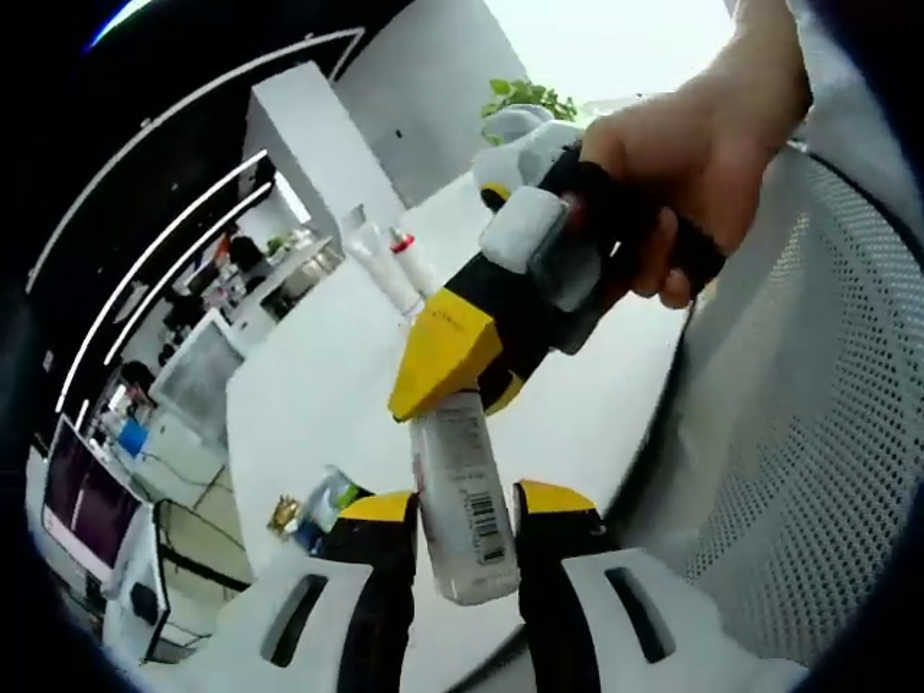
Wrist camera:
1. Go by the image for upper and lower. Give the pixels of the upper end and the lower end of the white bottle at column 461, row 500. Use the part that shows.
column 443, row 394 and column 481, row 603
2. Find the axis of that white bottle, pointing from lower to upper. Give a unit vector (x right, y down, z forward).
x=-0.16, y=-0.82, z=0.55
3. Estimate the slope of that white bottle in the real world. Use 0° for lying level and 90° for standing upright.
18 degrees
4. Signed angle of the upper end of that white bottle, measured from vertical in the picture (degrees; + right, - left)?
-10
